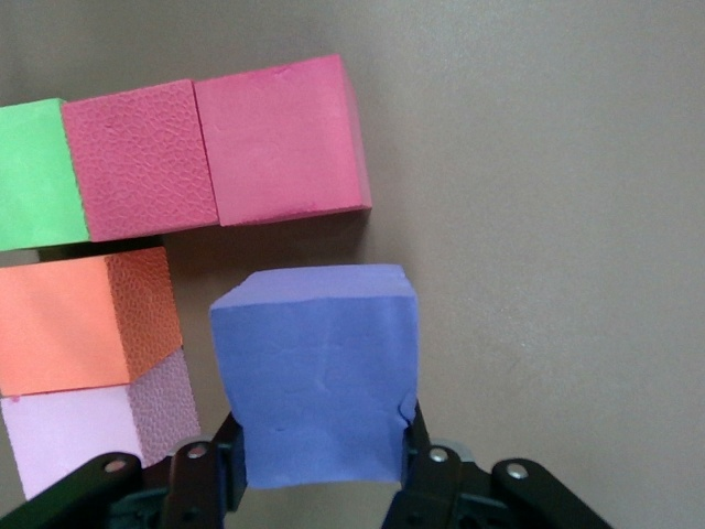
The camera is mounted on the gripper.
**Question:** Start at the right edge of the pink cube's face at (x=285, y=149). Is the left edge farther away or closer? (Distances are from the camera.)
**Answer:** farther away

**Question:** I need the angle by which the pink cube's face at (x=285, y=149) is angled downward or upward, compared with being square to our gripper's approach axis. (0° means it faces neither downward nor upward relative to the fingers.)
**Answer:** downward by 2°

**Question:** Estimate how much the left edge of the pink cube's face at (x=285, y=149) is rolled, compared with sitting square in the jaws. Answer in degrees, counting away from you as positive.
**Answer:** 6

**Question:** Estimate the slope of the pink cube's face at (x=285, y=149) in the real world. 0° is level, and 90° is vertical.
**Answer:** 0°

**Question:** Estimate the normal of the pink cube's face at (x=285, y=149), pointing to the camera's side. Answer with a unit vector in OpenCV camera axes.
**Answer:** x=-0.11, y=0.12, z=-0.99

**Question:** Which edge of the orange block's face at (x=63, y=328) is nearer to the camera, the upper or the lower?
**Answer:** the upper edge

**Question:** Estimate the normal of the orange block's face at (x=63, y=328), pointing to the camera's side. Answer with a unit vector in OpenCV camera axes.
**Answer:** x=0.00, y=0.12, z=-0.99

